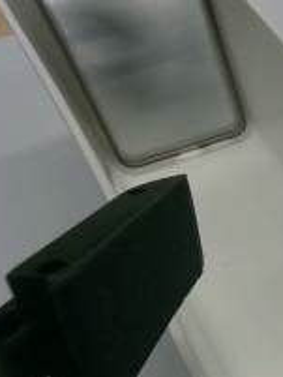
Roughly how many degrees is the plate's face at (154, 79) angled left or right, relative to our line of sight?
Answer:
Right by 5°.
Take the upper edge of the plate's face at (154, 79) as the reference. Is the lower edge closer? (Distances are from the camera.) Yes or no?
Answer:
No.
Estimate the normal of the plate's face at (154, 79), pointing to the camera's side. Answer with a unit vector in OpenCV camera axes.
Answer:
[0.07, 0.39, -0.92]
